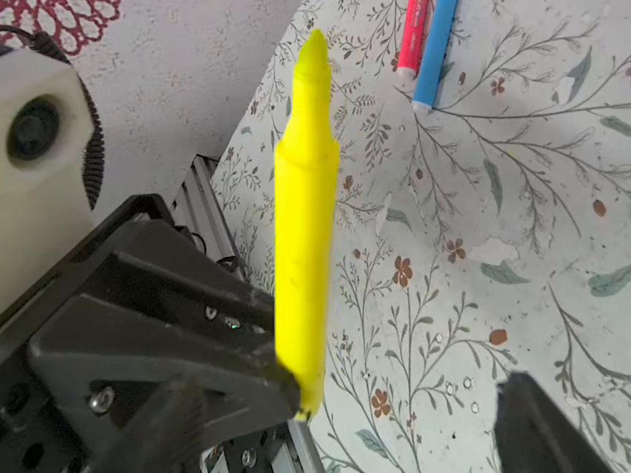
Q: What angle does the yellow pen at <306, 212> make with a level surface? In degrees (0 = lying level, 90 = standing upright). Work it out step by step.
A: Ends: upper <315, 29>; lower <294, 419>
Axis, lower to upper (right, down, forward): x=0.05, y=-0.75, z=-0.65
Up: x=-0.79, y=-0.21, z=-0.58
Result: 30°
